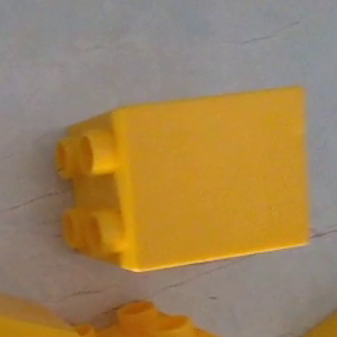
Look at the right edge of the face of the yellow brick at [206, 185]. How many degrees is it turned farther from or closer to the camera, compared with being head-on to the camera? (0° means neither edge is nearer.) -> 31° farther
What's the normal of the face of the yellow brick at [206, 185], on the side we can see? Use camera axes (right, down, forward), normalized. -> (0.47, -0.03, -0.88)
